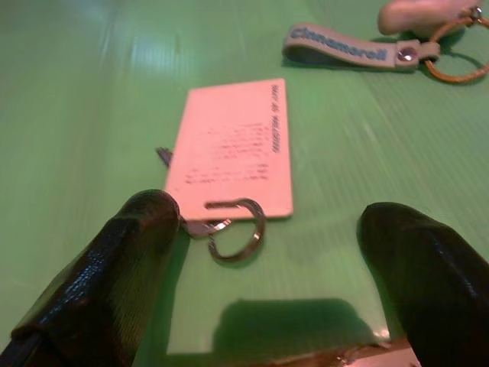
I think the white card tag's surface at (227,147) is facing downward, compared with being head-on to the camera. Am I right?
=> Nope.
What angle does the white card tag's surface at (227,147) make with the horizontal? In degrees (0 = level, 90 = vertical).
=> 2 degrees.
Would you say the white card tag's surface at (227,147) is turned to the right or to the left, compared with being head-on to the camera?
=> Left.
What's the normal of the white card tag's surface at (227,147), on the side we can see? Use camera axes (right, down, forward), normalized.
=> x=-0.17, y=-0.58, z=-0.80
